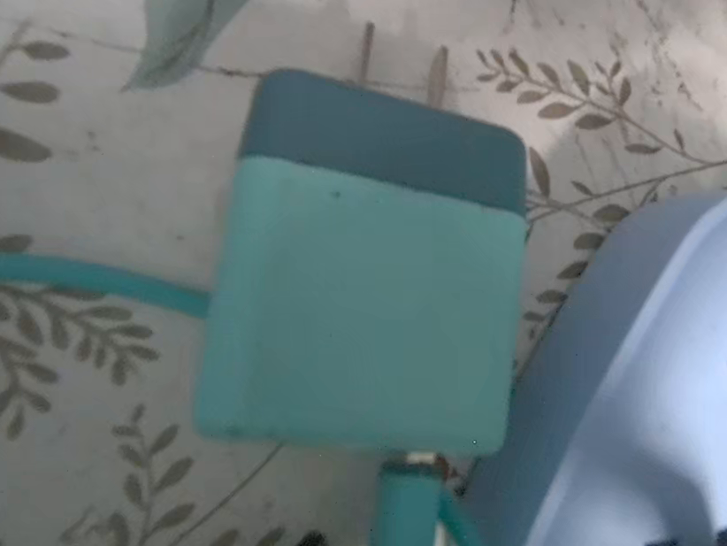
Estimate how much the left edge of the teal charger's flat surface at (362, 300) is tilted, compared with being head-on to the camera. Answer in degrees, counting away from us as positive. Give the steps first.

Normal (right, down, forward): [0.11, -0.04, -0.99]
Result: -6

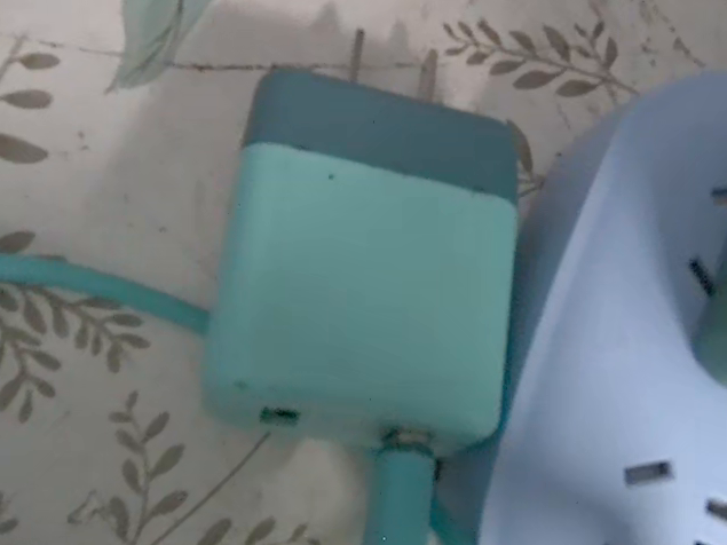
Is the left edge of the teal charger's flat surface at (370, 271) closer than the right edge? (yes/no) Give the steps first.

Normal (right, down, forward): [0.18, -0.17, -0.97]
Result: Yes.

